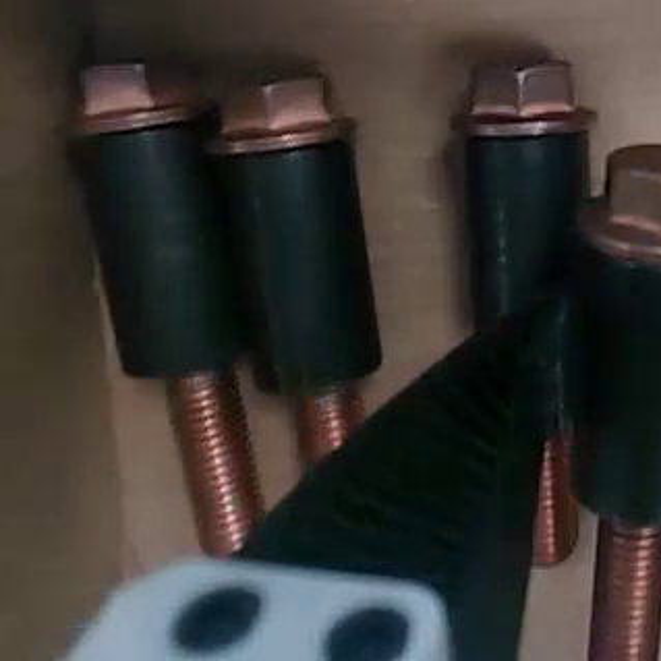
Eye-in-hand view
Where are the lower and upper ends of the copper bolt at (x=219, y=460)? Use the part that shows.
(x=237, y=551) and (x=202, y=372)
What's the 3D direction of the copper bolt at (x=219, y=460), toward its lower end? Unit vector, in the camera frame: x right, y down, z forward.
[0.17, 0.94, 0.30]
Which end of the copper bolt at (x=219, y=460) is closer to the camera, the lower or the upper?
Upper
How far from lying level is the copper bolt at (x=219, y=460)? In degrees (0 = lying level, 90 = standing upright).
4 degrees
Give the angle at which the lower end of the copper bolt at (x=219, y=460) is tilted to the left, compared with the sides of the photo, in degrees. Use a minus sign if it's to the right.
-11
